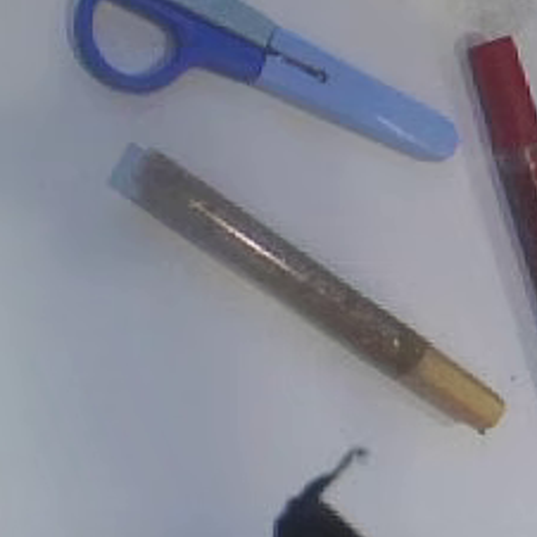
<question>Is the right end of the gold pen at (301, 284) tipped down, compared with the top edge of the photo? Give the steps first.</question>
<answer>Ends: right (498, 419); left (120, 159)
Result: yes</answer>
